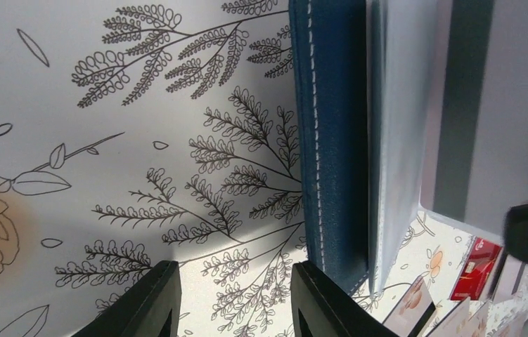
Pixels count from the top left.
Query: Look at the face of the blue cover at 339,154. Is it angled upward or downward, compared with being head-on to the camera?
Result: down
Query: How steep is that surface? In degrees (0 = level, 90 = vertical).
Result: 3°
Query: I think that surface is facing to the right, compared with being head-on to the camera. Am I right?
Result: yes
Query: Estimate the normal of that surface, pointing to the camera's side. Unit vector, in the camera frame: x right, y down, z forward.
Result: (0.56, 0.31, -0.77)
